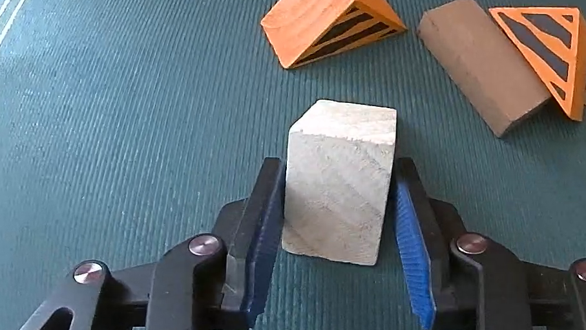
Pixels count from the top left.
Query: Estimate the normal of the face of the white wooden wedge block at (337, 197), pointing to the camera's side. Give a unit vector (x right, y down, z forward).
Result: (-0.22, 0.36, -0.91)
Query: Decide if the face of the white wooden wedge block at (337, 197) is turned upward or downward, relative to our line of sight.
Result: Downward.
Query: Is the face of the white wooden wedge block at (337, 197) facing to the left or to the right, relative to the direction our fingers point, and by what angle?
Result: 7 degrees to the left.
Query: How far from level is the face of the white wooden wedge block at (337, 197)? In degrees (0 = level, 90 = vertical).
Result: 46 degrees.
